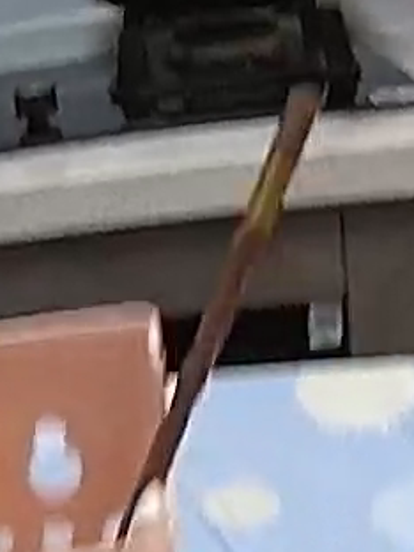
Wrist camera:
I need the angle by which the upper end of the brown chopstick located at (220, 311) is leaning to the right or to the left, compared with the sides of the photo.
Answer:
22° to the right
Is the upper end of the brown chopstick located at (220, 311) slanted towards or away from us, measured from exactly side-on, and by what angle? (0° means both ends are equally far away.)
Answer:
2° towards us
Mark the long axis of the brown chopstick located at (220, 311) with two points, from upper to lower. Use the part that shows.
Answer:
(313, 87) and (127, 536)
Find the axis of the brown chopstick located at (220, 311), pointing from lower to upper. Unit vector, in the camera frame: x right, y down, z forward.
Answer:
x=0.38, y=-0.92, z=-0.01
